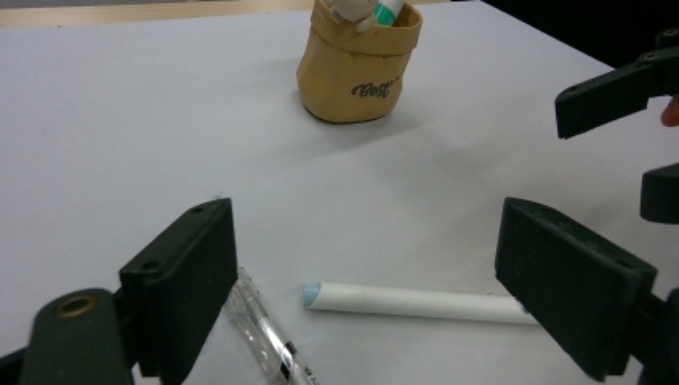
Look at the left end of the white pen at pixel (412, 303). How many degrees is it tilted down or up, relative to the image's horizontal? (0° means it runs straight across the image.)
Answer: Up by 4°.
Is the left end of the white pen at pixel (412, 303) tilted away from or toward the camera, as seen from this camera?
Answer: Toward.
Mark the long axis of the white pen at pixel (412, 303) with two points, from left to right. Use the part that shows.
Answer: (302, 295) and (538, 313)
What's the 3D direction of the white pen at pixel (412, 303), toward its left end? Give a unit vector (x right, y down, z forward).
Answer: x=-0.98, y=-0.12, z=-0.13
